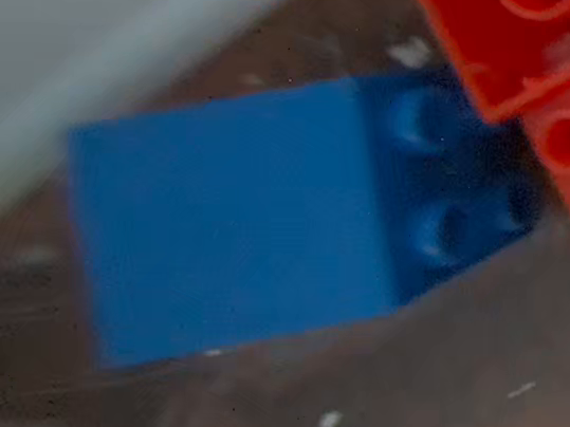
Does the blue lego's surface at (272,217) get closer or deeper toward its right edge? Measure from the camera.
Closer

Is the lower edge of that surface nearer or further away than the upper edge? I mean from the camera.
Further away

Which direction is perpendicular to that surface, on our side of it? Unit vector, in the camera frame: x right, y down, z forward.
(-0.65, 0.23, -0.73)

